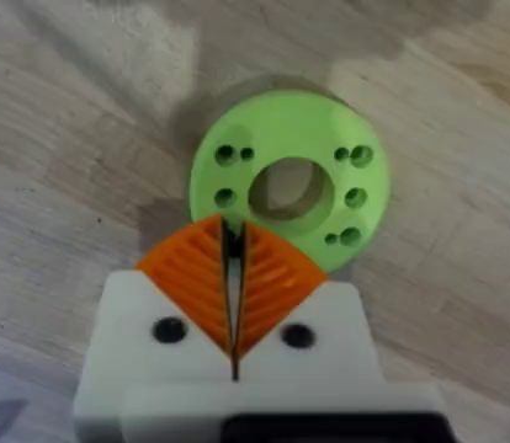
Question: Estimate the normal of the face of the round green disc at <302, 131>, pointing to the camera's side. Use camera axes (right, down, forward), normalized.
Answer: [0.11, 0.37, -0.92]

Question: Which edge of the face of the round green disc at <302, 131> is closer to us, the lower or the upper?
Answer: upper

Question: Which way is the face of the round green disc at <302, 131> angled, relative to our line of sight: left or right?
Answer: right

